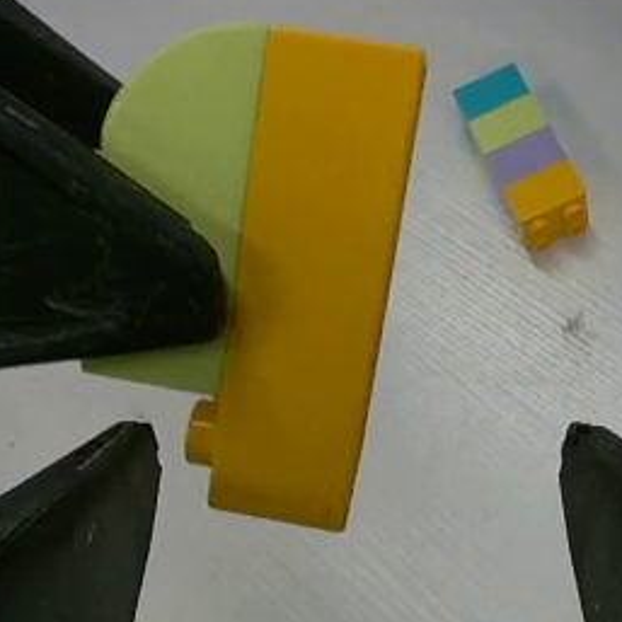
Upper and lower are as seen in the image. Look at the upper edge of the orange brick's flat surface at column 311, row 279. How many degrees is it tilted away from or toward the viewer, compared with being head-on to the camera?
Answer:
7 degrees toward.
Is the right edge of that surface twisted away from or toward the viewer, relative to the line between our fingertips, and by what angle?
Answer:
2 degrees toward.
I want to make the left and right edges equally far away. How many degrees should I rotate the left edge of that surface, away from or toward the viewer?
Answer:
Turn it 5 degrees toward the viewer.
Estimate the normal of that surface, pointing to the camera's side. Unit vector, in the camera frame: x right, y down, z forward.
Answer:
[-0.09, 0.15, -0.98]
